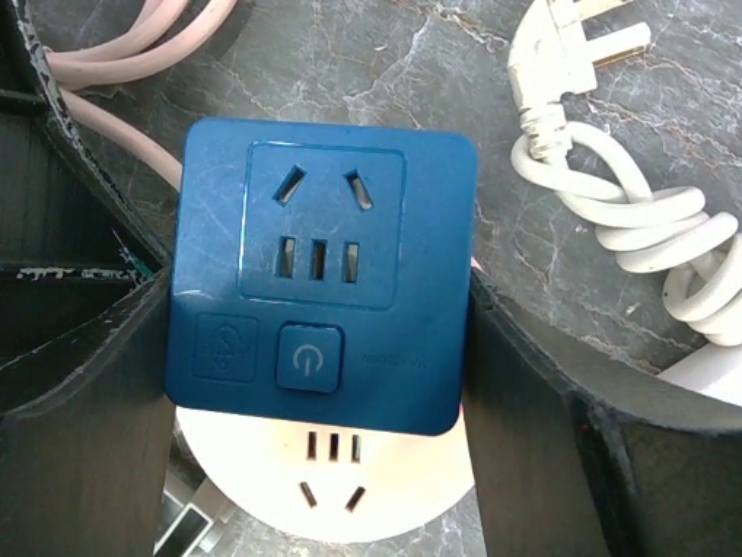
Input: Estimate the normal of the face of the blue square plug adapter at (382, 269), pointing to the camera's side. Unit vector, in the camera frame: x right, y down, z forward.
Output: [-0.02, 0.03, -1.00]
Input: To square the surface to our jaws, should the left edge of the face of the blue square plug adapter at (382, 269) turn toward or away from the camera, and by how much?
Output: turn it toward the camera by 5°
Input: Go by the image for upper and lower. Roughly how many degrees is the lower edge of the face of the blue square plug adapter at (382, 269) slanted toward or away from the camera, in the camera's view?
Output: away by 1°
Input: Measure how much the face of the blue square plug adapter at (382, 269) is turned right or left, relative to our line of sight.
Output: 0°
